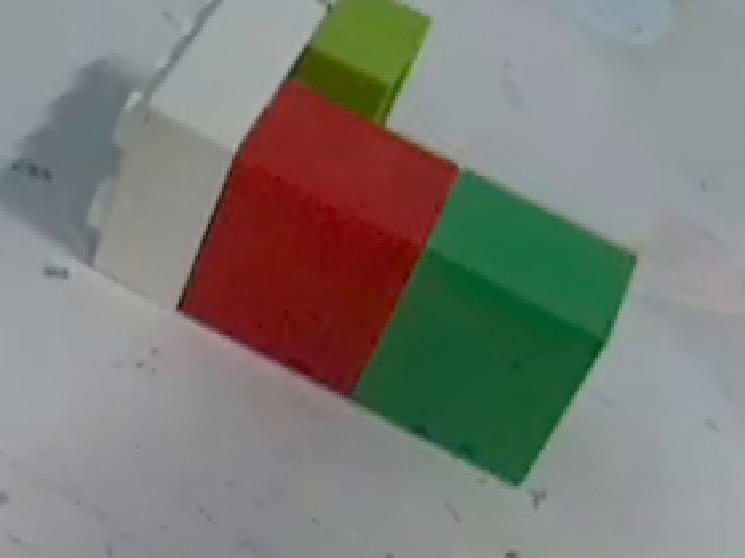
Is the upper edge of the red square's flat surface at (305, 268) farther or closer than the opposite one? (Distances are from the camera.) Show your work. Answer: Normal (right, down, forward): (-0.23, 0.40, -0.88)
Result: Closer.
